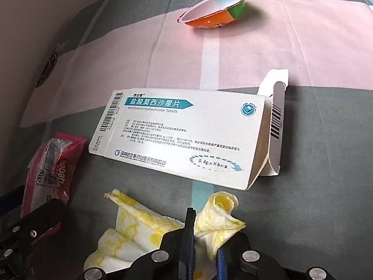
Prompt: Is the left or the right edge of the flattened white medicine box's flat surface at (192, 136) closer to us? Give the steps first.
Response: Normal (right, down, forward): [-0.35, -0.37, -0.86]
Result: The right edge.

